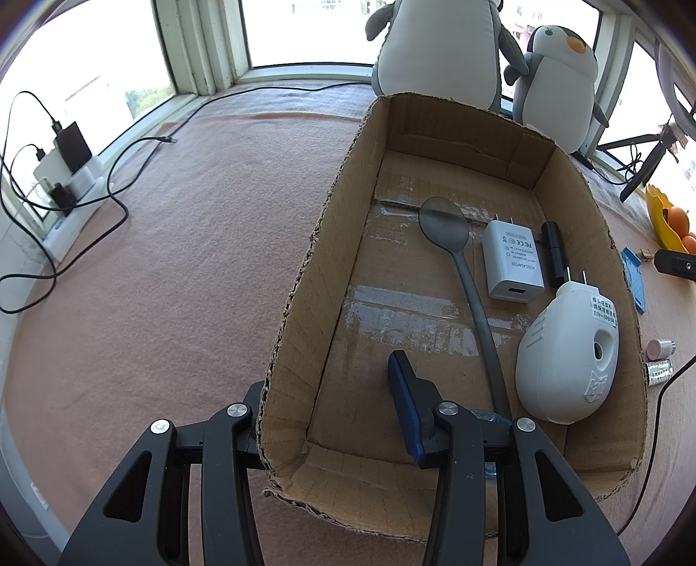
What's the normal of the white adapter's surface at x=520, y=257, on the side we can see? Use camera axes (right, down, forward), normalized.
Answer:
x=-0.05, y=-0.49, z=-0.87
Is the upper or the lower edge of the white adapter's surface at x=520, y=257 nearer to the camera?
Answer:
Lower.
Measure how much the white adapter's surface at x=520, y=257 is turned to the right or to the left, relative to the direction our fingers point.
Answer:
Left by 6°.
